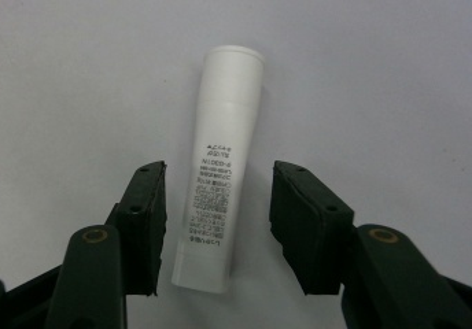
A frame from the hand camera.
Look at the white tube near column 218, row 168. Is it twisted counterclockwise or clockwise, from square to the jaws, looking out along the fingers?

Clockwise.

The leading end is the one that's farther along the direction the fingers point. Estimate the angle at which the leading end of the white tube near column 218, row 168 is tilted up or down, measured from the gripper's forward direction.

Up by 70 degrees.

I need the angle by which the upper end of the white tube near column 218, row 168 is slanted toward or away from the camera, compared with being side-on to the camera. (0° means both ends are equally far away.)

Away by 3 degrees.

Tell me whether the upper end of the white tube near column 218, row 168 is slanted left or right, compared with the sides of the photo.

Right.

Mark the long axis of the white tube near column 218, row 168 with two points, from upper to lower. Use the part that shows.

column 238, row 46 and column 199, row 289

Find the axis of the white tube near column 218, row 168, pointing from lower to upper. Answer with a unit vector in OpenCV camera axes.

(0.16, -0.99, 0.06)

